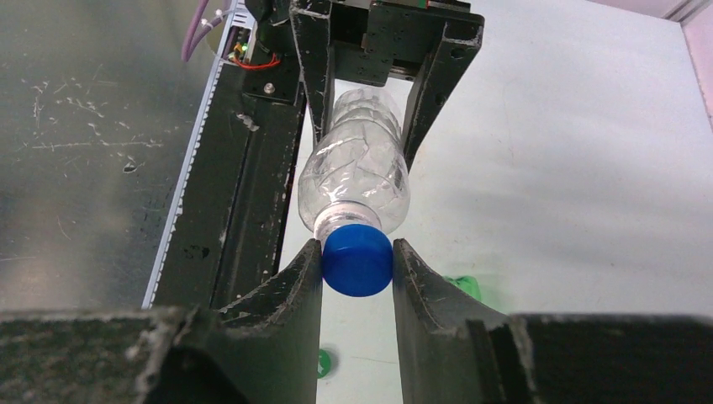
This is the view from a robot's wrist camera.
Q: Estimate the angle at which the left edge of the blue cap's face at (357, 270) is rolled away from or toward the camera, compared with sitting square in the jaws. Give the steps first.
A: Normal (right, down, forward): x=0.02, y=0.42, z=-0.91
Line between the fingertips: x=1.00, y=-0.01, z=-0.02
Result: toward by 2°
